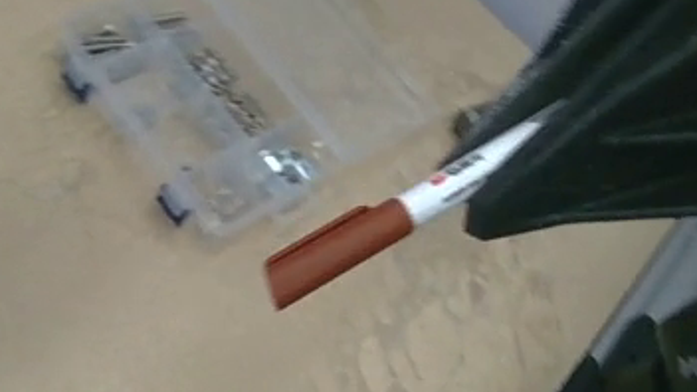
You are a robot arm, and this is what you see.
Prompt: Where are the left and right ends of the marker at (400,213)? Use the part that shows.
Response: (266,291) and (547,127)

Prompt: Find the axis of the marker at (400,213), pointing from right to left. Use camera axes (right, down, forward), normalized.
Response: x=-0.84, y=0.49, z=-0.24

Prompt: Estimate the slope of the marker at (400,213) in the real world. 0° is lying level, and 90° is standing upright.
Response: 27°

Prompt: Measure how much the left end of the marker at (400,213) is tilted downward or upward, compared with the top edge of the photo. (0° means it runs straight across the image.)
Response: 30° downward

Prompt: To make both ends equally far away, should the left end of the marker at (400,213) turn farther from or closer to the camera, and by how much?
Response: turn it 17° farther from the camera

